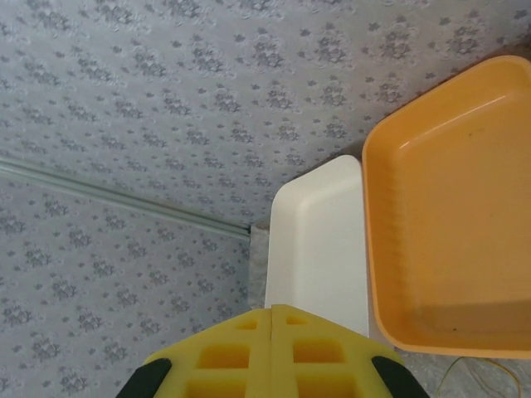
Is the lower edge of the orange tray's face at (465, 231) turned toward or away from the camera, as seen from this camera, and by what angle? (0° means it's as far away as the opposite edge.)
toward by 13 deg
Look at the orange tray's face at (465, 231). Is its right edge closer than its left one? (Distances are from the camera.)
yes
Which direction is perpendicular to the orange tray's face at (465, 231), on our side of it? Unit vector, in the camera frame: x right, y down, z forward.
[-0.81, -0.27, -0.52]
